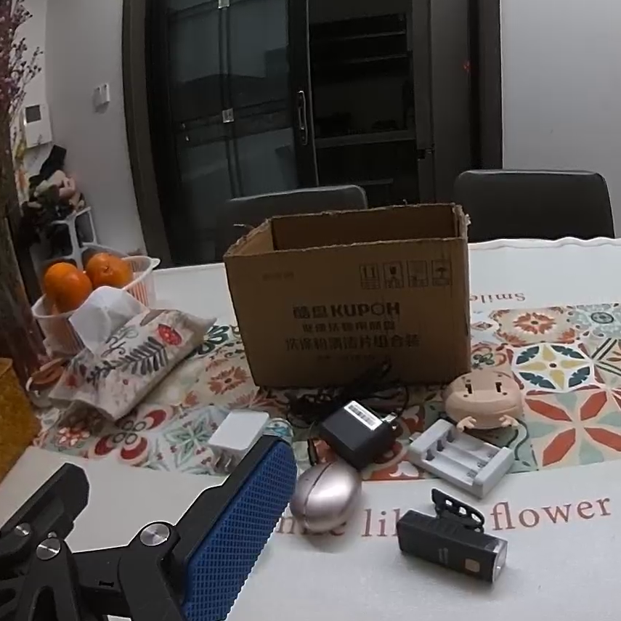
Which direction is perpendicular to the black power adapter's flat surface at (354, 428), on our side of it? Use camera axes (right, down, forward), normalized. x=-0.20, y=-0.80, z=-0.57
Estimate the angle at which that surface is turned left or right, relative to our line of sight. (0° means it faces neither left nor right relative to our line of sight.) left by 12°
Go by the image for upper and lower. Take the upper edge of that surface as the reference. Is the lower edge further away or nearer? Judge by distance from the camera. nearer
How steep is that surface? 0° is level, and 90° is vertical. 10°
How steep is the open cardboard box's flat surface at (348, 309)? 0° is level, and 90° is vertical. 90°
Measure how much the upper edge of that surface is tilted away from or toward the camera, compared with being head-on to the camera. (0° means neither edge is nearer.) toward by 28°
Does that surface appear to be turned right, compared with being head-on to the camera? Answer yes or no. no
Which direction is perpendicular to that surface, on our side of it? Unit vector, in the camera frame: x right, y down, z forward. x=-0.25, y=0.46, z=-0.85
